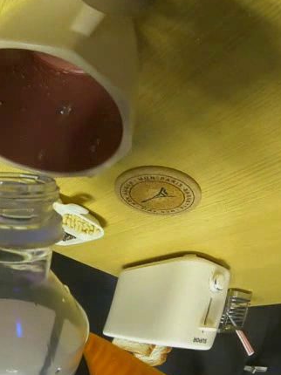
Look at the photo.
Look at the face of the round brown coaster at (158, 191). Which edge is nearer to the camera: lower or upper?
the upper edge
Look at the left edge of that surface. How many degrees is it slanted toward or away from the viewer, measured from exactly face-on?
10 degrees away from the viewer
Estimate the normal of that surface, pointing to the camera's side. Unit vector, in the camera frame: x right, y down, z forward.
(-0.13, 0.79, -0.60)
